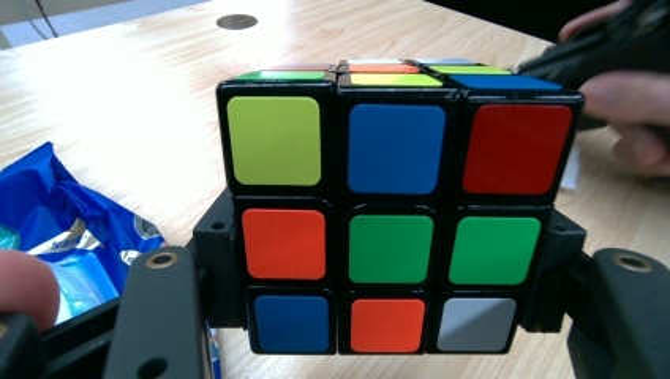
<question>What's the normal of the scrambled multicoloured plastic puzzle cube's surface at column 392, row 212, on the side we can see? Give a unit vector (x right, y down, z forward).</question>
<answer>(-0.04, 0.35, -0.93)</answer>
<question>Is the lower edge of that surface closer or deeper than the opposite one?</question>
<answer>Deeper</answer>
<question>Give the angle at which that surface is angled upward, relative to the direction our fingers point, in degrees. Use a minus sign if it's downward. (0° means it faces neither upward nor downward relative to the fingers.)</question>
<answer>-3</answer>
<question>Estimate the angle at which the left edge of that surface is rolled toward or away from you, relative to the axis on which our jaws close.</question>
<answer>3° away</answer>
